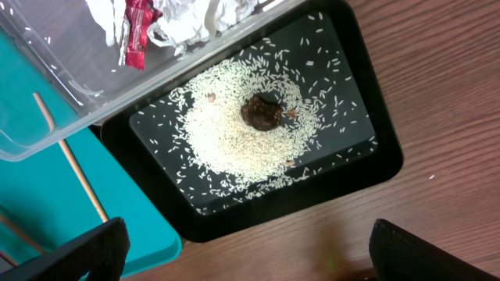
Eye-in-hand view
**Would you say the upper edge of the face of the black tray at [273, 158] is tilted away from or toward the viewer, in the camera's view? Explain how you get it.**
Normal (right, down, forward): [-0.09, 0.44, -0.89]
Result: toward

